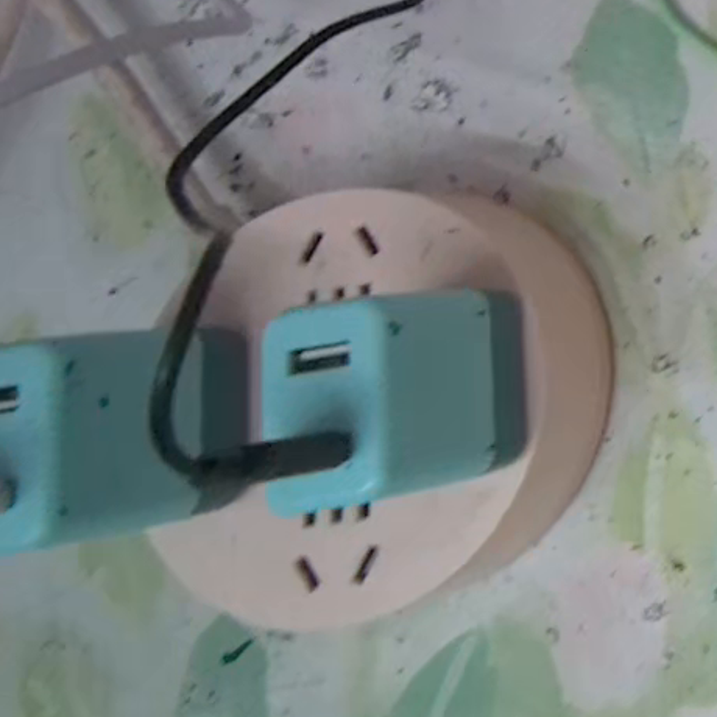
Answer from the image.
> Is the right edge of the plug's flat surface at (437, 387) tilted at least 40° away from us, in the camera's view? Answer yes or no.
yes
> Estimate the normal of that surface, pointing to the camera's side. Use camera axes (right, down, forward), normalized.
(0.76, -0.11, -0.64)
